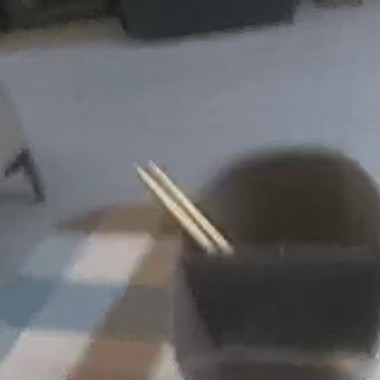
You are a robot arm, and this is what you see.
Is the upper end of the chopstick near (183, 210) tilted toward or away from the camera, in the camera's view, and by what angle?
7° toward
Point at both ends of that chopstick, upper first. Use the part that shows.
(141, 164) and (226, 257)
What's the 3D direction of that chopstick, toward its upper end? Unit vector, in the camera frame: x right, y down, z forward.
[-0.67, -0.74, -0.11]
